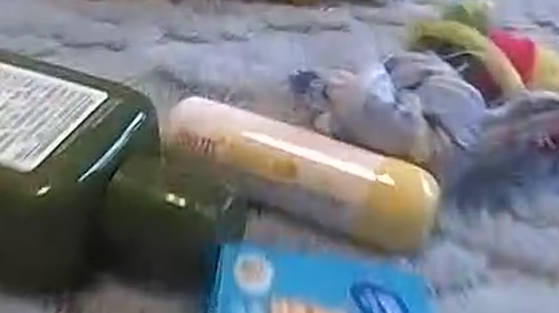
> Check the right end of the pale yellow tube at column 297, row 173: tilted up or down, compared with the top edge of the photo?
down
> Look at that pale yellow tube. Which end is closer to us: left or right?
the right end
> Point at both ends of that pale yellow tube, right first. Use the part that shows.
column 432, row 229 and column 160, row 121
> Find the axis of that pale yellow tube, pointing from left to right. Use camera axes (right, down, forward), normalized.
[0.90, 0.35, -0.26]
